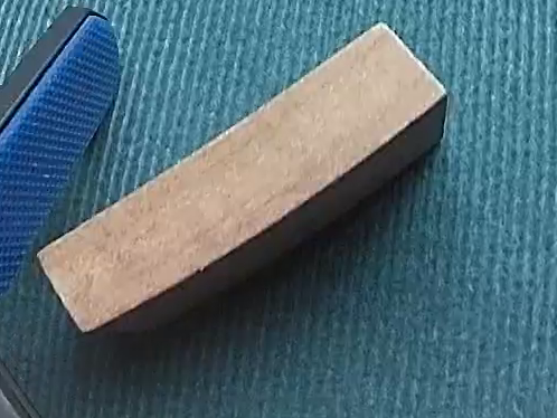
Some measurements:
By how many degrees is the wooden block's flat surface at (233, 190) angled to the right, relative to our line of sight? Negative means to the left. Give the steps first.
Normal (right, down, forward): [-0.16, -0.04, -0.99]
Result: -12
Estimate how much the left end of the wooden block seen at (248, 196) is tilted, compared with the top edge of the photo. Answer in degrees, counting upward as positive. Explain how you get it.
Ends: left (66, 310); right (424, 65)
Result: -34
